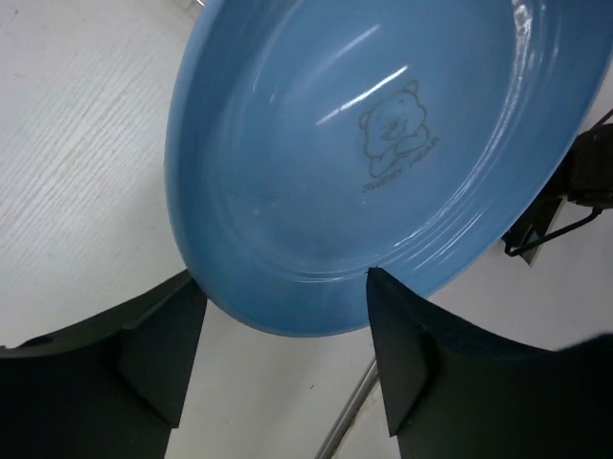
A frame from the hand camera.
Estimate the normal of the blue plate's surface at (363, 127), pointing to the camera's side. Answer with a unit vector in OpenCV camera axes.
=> [0.48, 0.53, -0.70]
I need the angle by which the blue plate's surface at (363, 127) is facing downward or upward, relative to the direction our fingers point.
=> upward by 13 deg
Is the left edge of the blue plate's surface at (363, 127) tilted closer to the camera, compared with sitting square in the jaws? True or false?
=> true
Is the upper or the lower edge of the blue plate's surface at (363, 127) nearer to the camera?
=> the upper edge
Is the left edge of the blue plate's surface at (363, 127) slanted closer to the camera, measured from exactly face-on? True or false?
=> true
